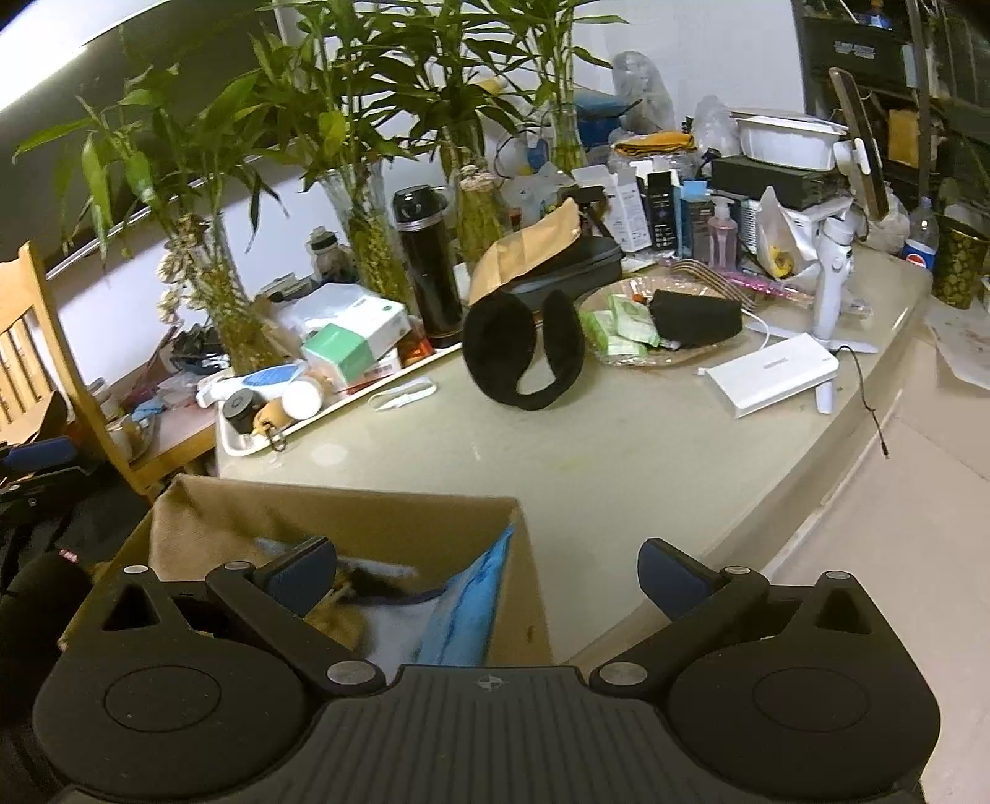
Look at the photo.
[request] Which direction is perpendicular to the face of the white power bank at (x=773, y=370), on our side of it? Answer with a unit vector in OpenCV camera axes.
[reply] (-0.33, -0.72, -0.61)
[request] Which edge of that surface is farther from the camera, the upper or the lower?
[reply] the upper edge
